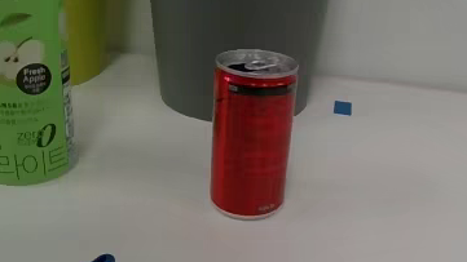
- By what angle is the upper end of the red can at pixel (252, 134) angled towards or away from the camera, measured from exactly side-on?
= towards by 25°
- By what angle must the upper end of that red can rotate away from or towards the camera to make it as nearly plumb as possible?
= turn it towards the camera by 1°
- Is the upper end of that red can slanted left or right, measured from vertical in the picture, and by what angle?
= right by 4°
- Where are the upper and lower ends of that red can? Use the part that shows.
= (258, 50) and (247, 218)
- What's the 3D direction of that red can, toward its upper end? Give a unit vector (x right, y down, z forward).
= [0.04, -0.91, -0.40]
